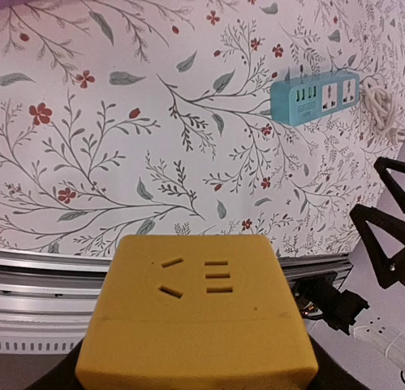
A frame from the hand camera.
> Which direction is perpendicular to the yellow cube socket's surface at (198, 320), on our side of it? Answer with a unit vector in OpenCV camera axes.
(0.06, -0.90, -0.43)
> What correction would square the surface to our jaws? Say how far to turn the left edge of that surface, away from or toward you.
turn it away from me by 3°
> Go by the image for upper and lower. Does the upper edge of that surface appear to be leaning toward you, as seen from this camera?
nope
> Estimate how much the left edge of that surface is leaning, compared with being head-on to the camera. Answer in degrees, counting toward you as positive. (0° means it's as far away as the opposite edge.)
4
